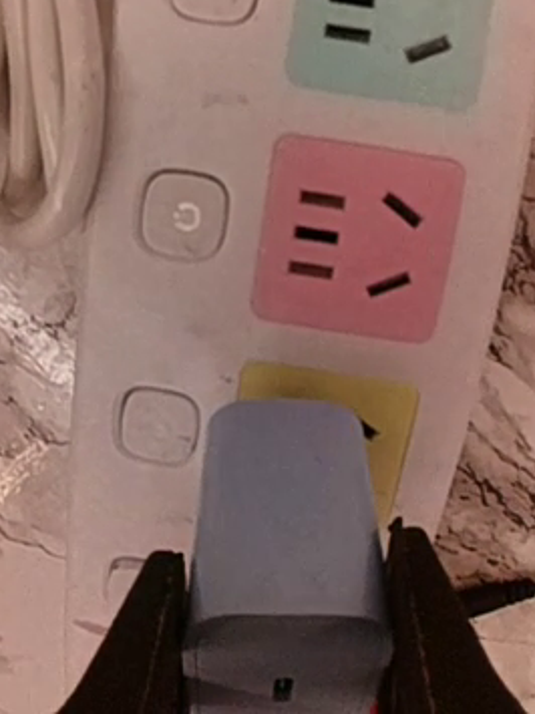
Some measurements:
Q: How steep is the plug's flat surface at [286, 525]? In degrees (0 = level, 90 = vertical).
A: 77 deg
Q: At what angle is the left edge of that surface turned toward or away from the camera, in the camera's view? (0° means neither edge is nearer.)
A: 5 deg toward
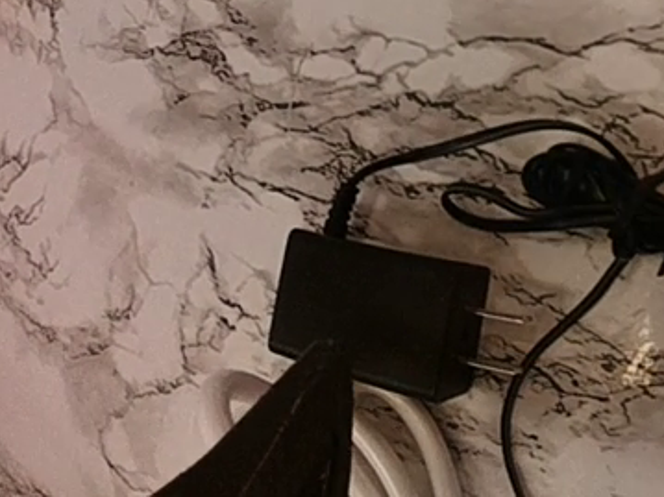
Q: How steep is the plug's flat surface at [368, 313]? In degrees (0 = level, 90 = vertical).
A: 2 deg
